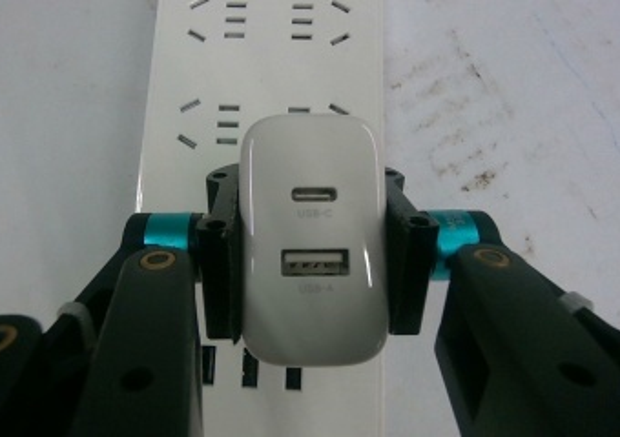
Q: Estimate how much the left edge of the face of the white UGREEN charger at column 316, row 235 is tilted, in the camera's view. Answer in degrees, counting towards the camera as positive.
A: 5
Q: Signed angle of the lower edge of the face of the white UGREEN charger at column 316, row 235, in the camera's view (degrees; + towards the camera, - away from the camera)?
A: 7
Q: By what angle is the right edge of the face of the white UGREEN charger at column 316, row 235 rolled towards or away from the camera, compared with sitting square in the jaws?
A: 3° towards.
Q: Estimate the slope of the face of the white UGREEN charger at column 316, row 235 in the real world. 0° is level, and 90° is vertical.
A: 1°.
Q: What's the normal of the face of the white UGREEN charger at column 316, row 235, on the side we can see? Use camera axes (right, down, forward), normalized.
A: (0.06, -0.17, -0.98)
